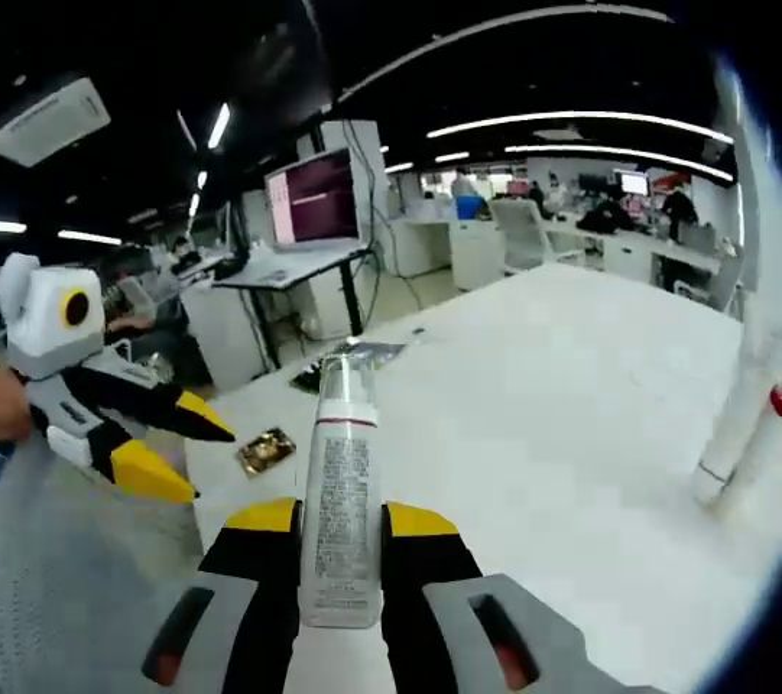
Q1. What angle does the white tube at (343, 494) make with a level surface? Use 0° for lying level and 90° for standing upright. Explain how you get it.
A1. Ends: lower (342, 628); upper (343, 356)
Axis, upper to lower (right, down, forward): [0.11, 0.70, -0.71]
Up: [-0.11, -0.89, -0.44]
Result: 19 degrees

